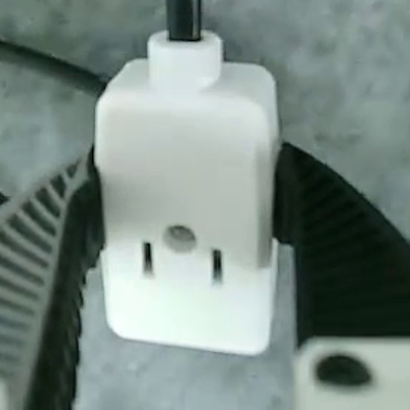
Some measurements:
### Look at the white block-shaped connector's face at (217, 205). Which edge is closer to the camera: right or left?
right

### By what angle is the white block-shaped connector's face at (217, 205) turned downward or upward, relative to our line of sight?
down by 32 degrees

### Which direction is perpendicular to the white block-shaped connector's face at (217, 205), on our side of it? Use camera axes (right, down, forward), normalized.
x=-0.16, y=0.52, z=-0.84

